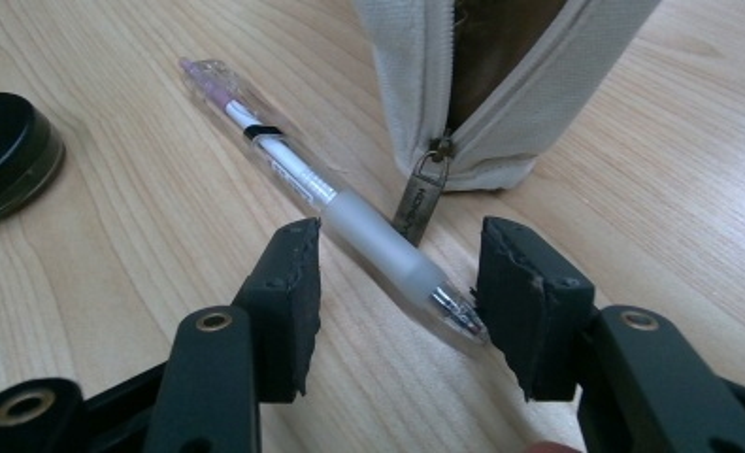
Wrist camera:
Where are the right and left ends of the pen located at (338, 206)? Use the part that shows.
(482, 343) and (183, 57)
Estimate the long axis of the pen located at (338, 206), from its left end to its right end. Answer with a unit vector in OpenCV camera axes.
x=0.66, y=0.61, z=-0.44
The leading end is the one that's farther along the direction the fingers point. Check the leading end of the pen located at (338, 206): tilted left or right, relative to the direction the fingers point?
left
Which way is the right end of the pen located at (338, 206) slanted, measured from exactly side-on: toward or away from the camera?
toward
